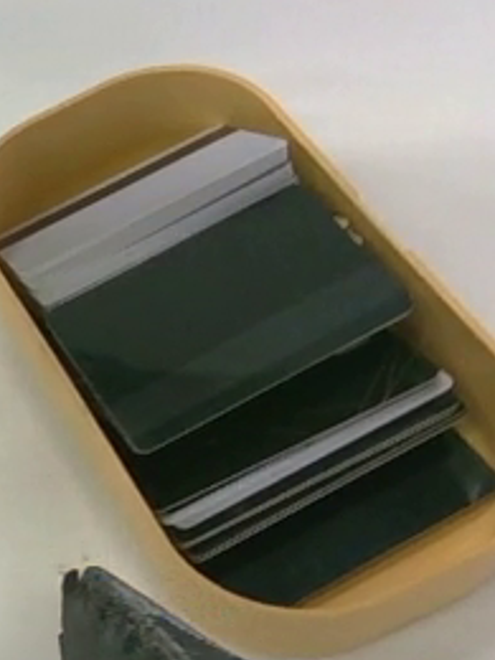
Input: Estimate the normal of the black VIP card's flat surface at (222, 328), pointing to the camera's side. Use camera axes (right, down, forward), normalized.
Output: [0.03, -0.54, -0.84]
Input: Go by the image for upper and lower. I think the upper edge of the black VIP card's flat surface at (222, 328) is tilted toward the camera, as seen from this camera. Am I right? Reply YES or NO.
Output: NO
